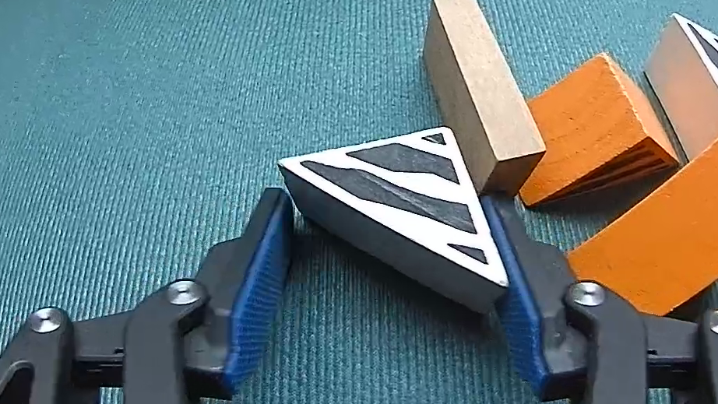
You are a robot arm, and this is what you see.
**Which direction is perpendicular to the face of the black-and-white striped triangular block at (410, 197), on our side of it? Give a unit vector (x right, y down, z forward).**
x=-0.05, y=-0.50, z=-0.87

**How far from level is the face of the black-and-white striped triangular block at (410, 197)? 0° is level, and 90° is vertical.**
6°

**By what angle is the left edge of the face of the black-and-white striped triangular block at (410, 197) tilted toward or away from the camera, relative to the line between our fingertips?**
away from the camera by 2°

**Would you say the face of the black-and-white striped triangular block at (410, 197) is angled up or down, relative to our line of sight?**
up

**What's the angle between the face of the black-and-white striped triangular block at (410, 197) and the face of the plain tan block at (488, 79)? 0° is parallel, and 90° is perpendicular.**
6°

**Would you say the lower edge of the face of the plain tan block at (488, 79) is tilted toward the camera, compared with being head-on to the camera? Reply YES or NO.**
YES

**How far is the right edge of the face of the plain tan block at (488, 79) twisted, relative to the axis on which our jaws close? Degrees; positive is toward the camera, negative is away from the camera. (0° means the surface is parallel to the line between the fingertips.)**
0

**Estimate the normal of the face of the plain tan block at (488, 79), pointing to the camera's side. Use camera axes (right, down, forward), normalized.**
x=-0.03, y=-0.41, z=-0.91

